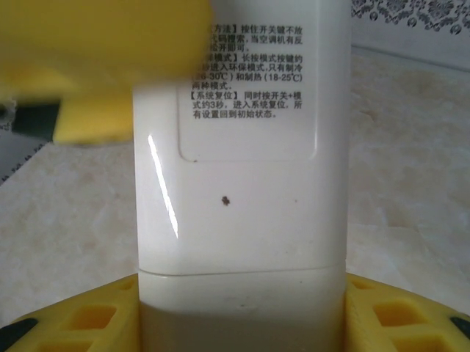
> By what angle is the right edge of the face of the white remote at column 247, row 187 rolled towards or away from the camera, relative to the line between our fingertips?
4 deg away
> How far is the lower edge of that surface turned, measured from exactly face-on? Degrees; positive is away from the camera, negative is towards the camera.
5
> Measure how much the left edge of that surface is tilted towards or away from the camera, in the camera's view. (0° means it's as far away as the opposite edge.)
6 deg towards
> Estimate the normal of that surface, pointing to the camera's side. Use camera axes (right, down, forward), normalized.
(0.07, 0.04, -1.00)
